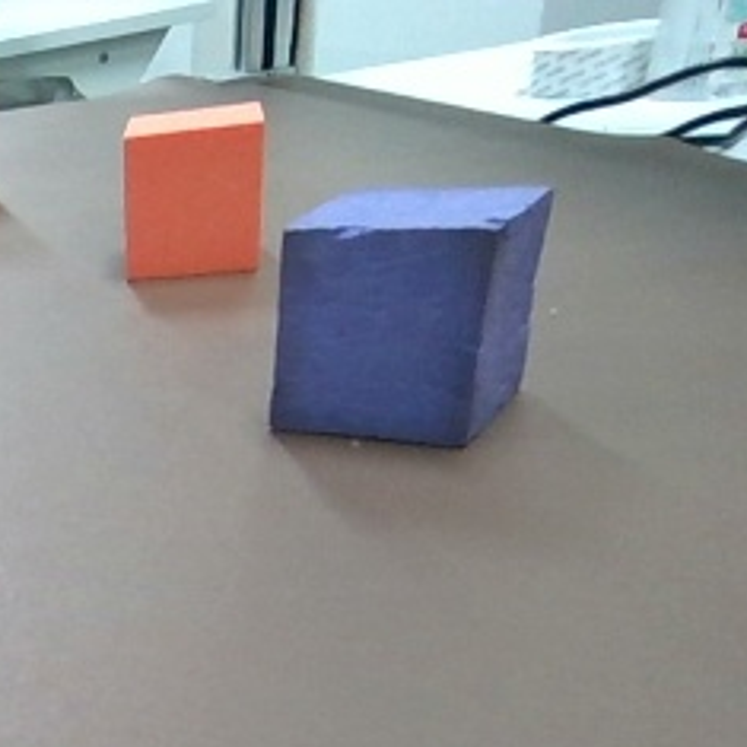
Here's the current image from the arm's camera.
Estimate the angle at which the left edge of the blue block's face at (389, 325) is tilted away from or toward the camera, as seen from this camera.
away from the camera by 15 deg
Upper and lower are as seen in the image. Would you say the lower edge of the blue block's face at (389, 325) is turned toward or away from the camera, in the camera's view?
away from the camera
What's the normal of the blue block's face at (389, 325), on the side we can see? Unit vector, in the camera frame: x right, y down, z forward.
[-0.27, 0.28, -0.92]
